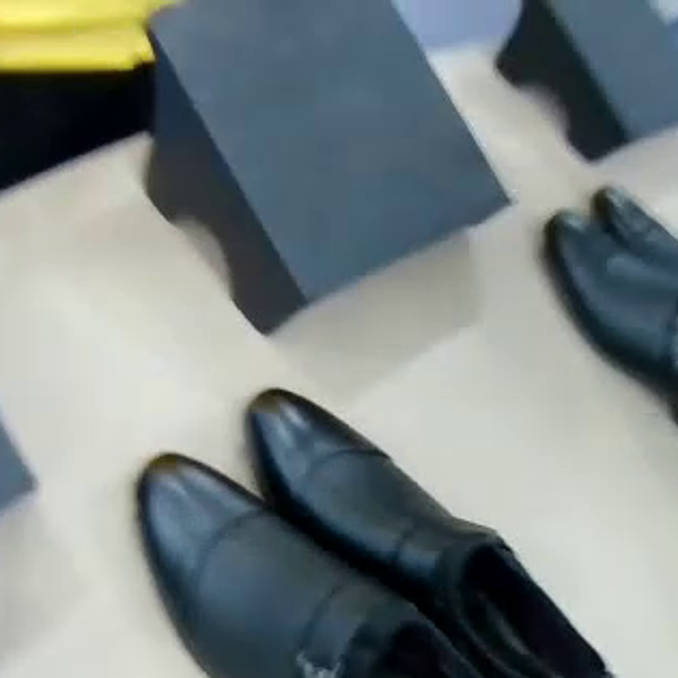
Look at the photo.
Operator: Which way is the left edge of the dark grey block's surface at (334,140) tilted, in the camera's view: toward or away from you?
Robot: Toward me.
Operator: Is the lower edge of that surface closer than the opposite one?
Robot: Yes.
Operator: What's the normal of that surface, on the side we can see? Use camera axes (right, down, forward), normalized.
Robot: (0.45, -0.32, -0.83)
